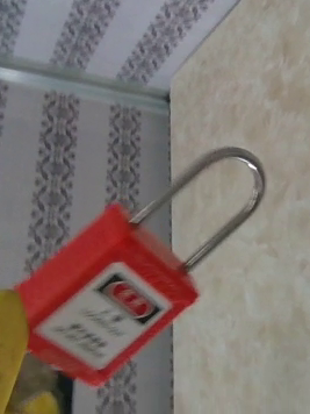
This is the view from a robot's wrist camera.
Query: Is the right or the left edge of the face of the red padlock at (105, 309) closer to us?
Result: left
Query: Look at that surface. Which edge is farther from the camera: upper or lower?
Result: lower
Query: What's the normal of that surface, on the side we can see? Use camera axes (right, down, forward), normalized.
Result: (0.24, 0.44, -0.87)
